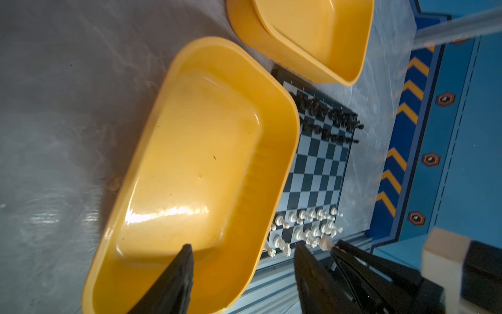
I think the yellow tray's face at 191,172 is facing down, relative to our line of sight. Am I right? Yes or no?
Yes
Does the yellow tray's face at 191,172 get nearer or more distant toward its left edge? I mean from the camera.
Nearer
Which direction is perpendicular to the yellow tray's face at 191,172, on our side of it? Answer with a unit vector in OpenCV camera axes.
[0.61, 0.19, -0.77]
